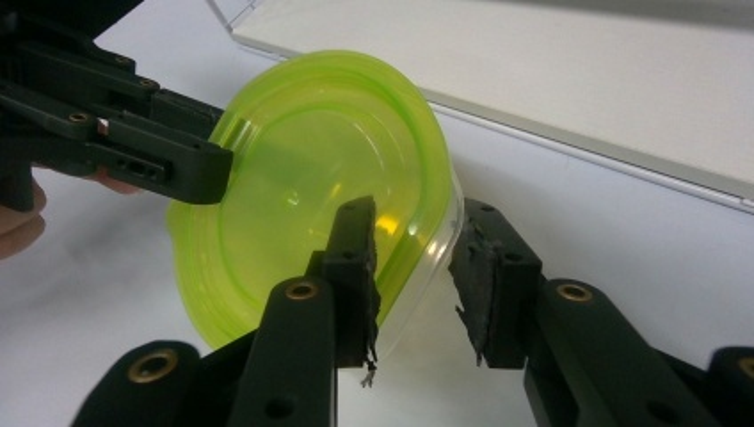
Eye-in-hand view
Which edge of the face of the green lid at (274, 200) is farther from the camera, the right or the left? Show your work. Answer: Normal (right, down, forward): x=-0.18, y=-0.06, z=-0.98
Result: the left edge
